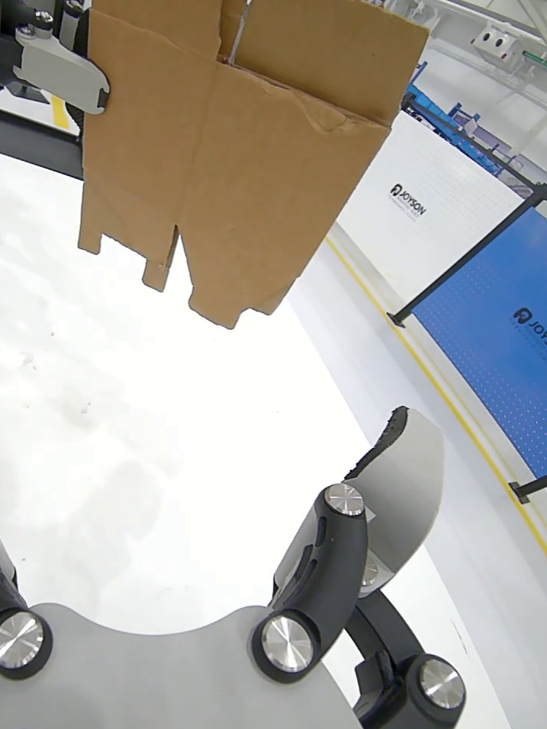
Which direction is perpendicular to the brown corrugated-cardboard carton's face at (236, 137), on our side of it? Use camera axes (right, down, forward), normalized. x=-0.24, y=0.58, z=-0.78
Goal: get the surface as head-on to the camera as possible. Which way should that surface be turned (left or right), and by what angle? turn it 18° right
